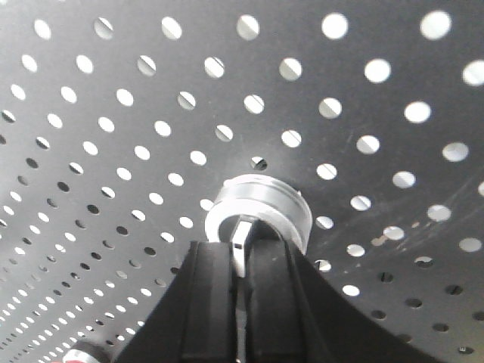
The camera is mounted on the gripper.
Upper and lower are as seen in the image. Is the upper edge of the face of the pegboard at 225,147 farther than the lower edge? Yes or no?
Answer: no
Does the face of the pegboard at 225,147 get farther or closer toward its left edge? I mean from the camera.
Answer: farther
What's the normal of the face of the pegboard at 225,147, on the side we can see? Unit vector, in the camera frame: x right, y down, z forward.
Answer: (-0.29, 0.56, -0.78)
